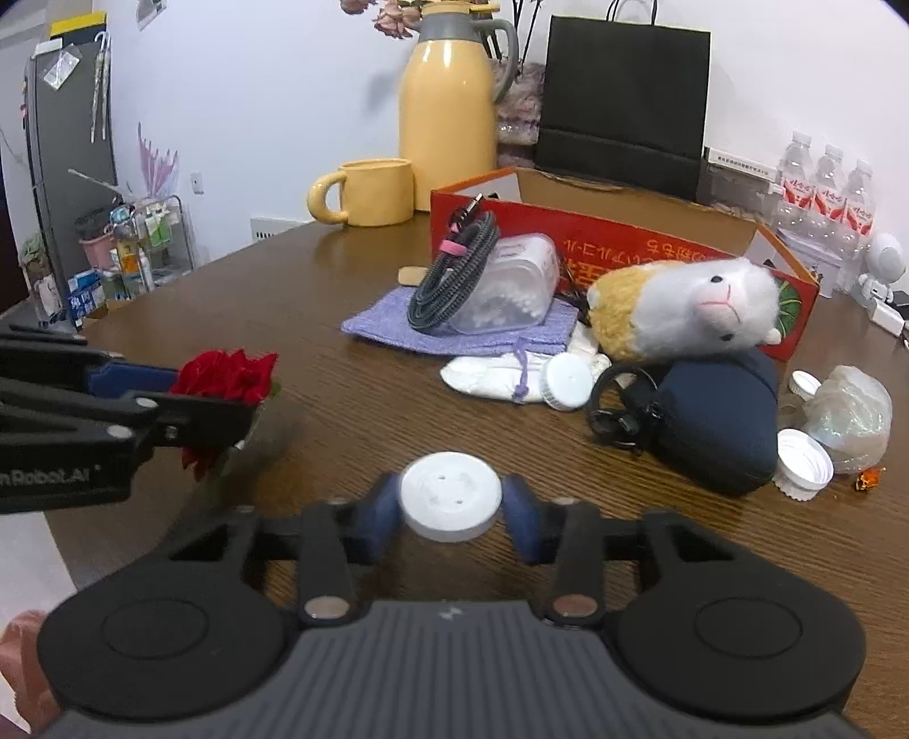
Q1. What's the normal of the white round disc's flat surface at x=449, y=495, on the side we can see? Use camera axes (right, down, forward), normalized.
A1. (-0.02, -0.81, -0.58)

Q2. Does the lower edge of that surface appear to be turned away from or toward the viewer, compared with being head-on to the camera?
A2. Toward.

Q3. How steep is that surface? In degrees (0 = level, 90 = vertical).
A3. 2°.

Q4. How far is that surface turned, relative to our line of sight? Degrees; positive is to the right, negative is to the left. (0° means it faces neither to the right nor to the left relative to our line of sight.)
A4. -2

